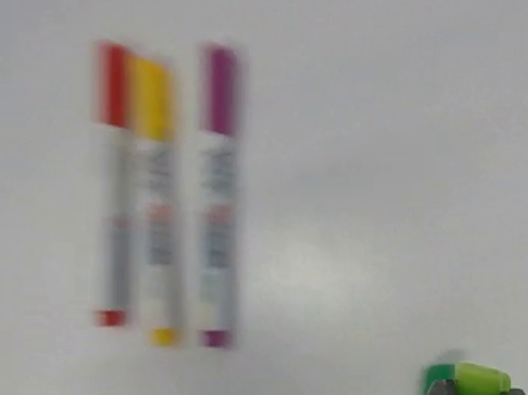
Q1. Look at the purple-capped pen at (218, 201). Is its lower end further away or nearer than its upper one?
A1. nearer

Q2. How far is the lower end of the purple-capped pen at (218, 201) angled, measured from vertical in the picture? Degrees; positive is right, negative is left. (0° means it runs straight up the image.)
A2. -1

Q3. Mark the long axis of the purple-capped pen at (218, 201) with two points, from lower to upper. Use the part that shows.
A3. (216, 347) and (220, 45)

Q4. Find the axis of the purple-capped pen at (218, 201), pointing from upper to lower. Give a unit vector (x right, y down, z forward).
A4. [-0.03, 0.96, -0.28]

